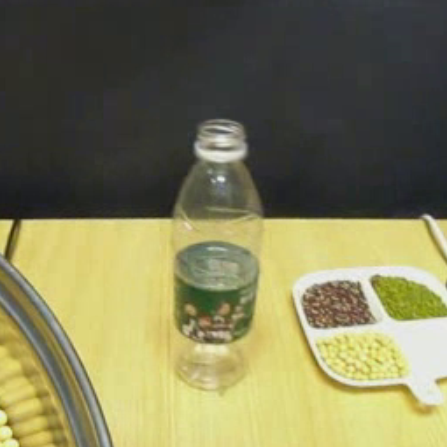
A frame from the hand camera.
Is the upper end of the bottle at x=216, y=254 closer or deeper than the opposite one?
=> Closer.
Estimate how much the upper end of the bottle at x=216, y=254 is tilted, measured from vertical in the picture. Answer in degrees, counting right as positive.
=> 2
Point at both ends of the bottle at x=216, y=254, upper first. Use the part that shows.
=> x=220, y=119 and x=209, y=389
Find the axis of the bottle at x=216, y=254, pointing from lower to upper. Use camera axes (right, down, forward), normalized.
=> [0.04, -0.92, -0.38]
